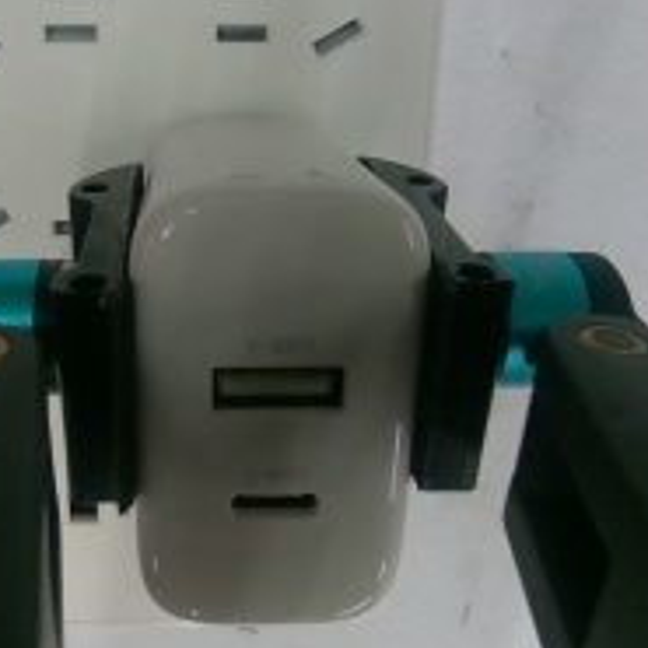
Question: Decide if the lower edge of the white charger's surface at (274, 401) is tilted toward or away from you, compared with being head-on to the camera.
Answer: Away

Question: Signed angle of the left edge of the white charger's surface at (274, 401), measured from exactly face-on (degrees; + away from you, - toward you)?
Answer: -7

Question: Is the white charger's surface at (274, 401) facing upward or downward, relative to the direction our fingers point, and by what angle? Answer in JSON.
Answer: {"direction": "none", "degrees": 0}

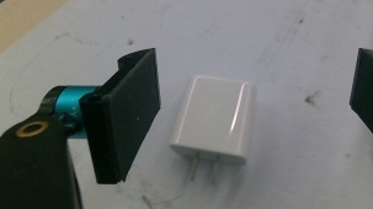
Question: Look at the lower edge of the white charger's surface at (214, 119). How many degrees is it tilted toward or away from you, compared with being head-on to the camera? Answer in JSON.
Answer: {"direction": "toward", "degrees": 19}

